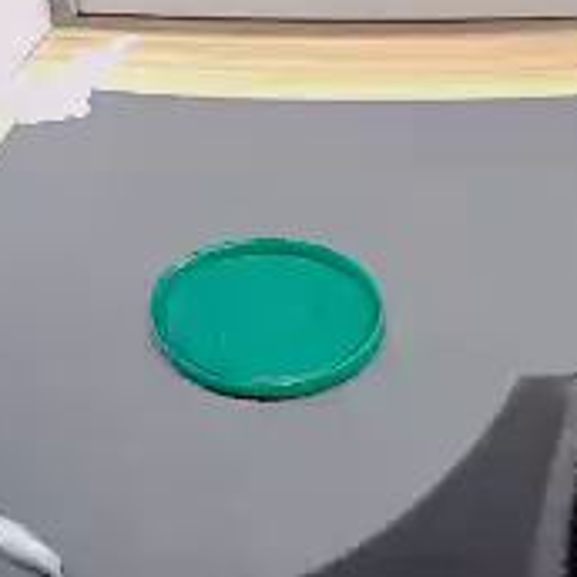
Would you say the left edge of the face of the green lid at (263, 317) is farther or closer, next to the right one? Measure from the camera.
farther
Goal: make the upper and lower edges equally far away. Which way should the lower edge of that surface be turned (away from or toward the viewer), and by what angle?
turn it 48 deg away from the viewer
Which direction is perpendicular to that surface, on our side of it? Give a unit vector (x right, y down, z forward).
(-0.17, -0.76, -0.63)
